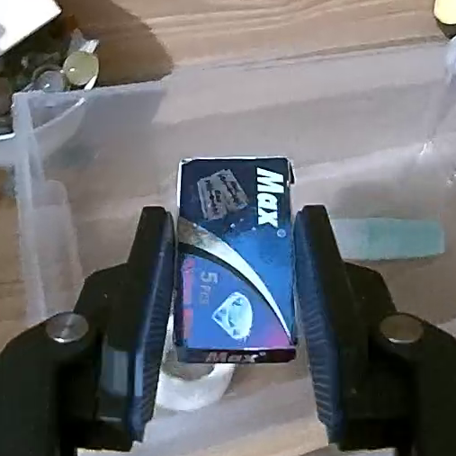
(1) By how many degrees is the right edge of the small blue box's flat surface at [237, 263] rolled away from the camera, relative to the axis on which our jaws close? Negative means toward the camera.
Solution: 0
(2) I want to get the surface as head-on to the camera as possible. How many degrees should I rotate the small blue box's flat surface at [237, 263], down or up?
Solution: Turn it 18° down.
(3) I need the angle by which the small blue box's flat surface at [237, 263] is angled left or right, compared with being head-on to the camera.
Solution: 1° right.
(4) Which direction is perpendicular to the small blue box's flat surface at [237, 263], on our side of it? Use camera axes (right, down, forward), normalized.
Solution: x=0.01, y=-0.37, z=-0.93
